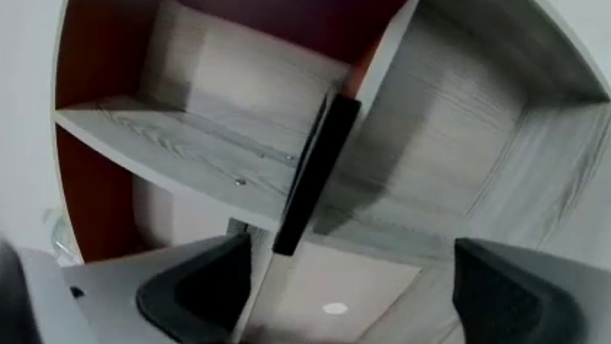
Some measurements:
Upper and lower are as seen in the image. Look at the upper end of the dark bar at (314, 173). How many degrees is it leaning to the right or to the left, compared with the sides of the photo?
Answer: Right by 23°.
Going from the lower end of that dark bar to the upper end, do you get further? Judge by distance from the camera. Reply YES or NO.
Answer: NO
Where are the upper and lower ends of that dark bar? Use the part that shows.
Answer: (348, 96) and (281, 255)
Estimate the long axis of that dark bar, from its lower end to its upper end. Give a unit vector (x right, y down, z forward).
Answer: x=0.33, y=-0.83, z=-0.44
